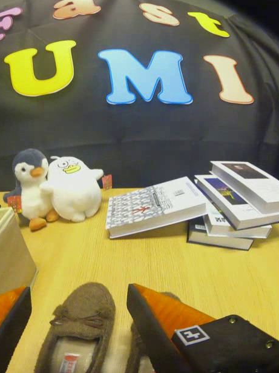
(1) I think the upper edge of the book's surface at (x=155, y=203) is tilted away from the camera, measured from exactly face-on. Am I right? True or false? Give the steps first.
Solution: Normal (right, down, forward): x=-0.27, y=-0.87, z=-0.40
Result: true
